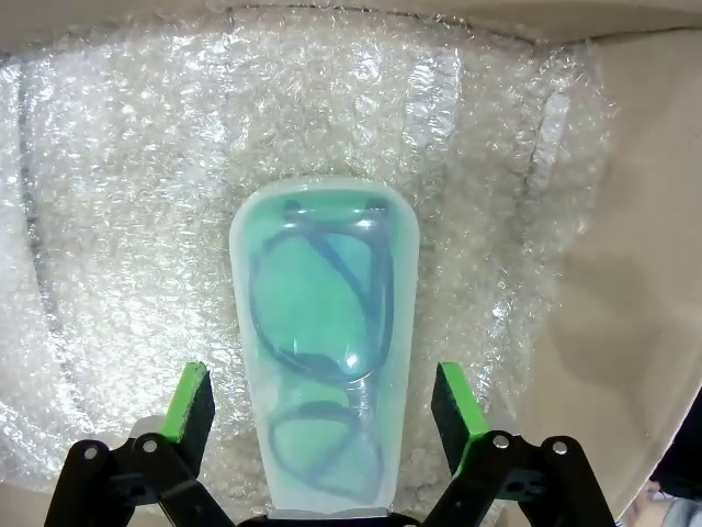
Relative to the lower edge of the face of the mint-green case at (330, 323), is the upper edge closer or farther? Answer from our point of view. Closer.
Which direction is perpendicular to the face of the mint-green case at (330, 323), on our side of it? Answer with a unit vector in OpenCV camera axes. (0.03, 0.30, -0.95)
